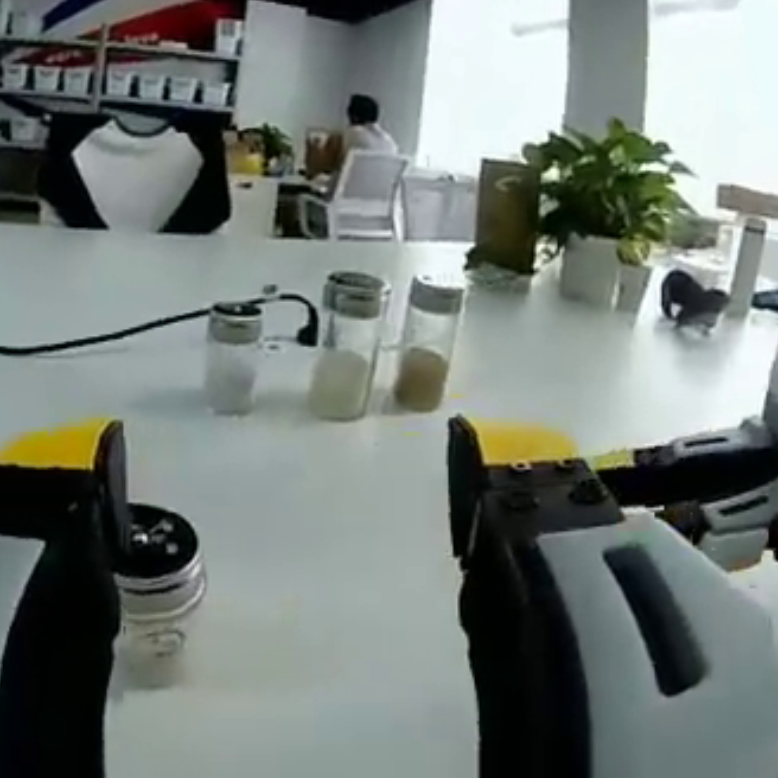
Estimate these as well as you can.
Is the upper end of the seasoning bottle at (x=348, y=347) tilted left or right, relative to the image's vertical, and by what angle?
9° right.
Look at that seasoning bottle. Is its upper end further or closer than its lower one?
Closer.
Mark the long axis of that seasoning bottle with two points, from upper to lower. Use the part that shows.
(x=359, y=273) and (x=336, y=420)
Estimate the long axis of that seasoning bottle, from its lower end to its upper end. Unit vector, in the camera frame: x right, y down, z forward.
x=0.16, y=-0.88, z=-0.44
